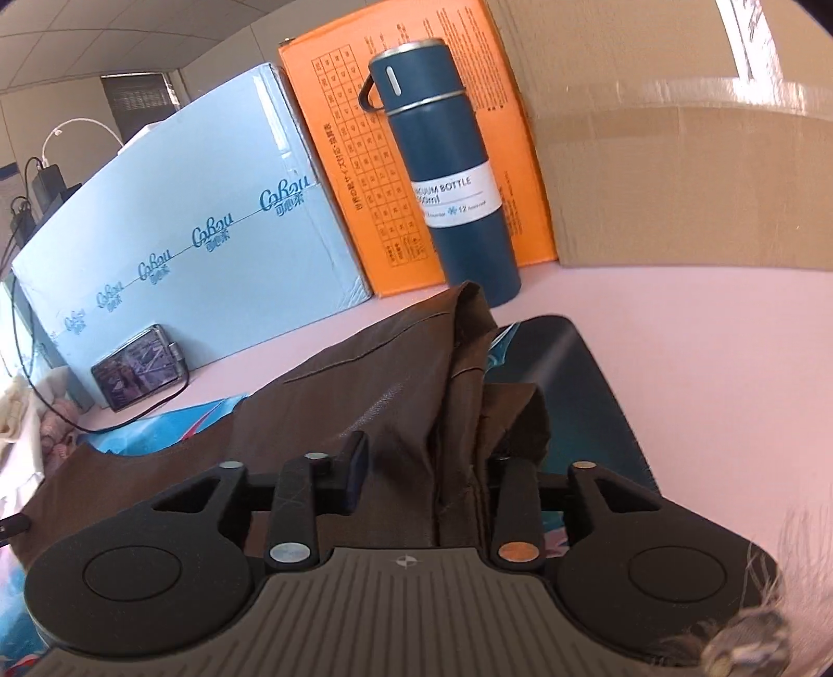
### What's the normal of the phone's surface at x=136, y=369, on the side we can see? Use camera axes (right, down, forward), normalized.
(0.03, 0.31, -0.95)

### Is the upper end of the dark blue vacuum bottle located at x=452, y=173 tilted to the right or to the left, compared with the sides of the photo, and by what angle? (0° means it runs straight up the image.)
18° left.

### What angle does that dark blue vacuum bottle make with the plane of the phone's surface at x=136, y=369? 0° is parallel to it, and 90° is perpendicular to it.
13°.

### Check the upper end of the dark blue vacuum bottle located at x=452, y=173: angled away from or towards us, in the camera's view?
Towards.

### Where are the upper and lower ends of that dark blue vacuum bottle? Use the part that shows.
x=404, y=44 and x=491, y=307

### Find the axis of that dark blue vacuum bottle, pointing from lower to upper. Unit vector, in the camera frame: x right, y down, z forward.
(-0.32, -0.80, -0.51)

